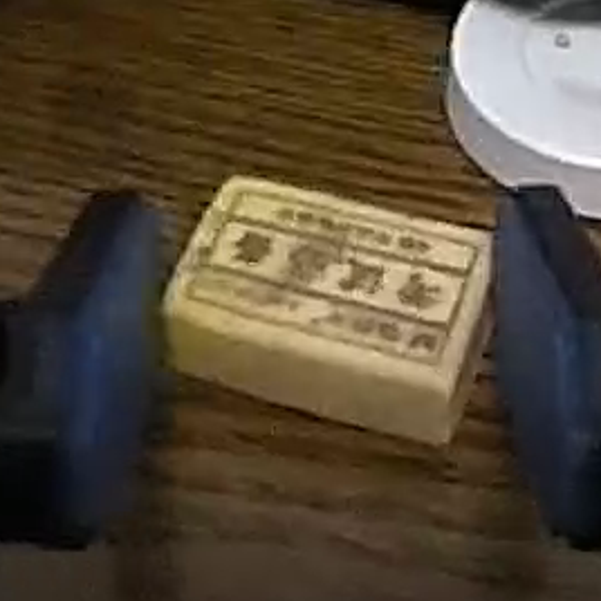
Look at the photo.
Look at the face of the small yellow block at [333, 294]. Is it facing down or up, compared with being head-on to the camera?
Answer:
up
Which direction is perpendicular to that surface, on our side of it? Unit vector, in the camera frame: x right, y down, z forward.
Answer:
[0.00, -0.61, -0.79]
